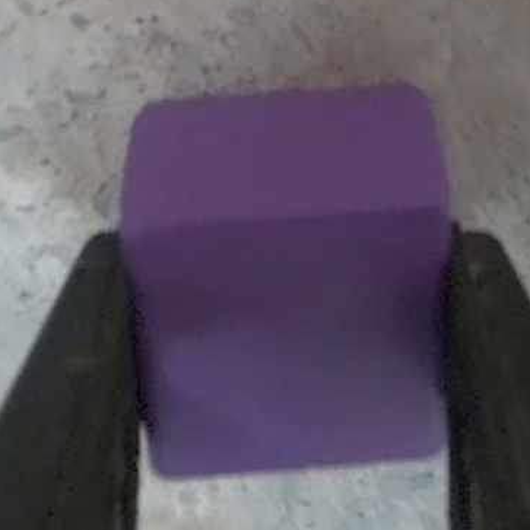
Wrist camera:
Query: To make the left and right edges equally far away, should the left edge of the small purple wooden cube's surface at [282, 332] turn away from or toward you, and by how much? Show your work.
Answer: Normal (right, down, forward): (0.03, 0.68, -0.73)
Result: Turn it 3° away from me.
